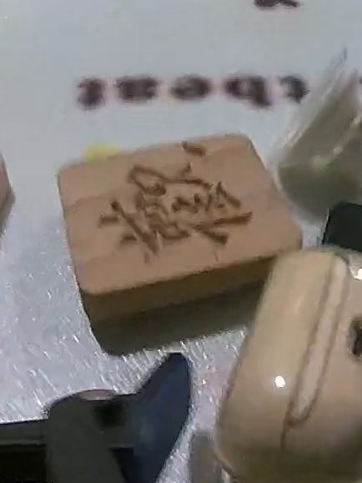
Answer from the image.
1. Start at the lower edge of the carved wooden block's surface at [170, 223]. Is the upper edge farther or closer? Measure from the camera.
farther
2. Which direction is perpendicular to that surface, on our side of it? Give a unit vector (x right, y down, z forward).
x=-0.02, y=-0.67, z=-0.74
